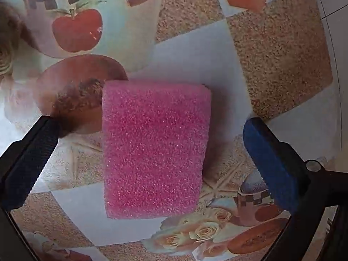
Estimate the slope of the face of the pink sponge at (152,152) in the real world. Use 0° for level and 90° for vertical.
4 deg

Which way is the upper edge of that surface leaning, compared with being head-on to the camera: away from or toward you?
Toward

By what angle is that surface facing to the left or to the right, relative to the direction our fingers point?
Right by 3 deg

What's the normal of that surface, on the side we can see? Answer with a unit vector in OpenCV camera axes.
[0.16, 0.38, -0.91]

